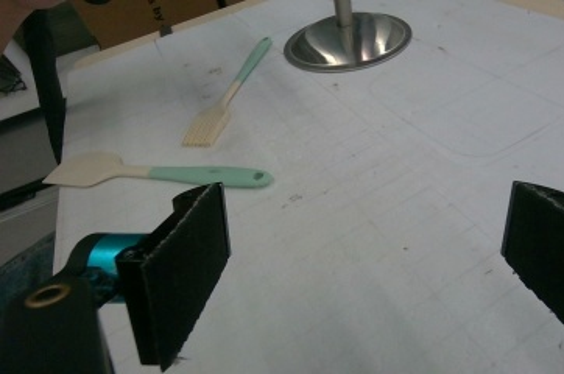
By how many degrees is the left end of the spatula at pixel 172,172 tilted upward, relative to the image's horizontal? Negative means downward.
4
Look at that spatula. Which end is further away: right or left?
Left
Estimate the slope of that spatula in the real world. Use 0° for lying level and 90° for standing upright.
2 degrees
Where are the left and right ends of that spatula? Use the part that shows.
44,164 and 271,179
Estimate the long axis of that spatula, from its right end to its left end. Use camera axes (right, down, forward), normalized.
[-0.90, -0.07, 0.44]
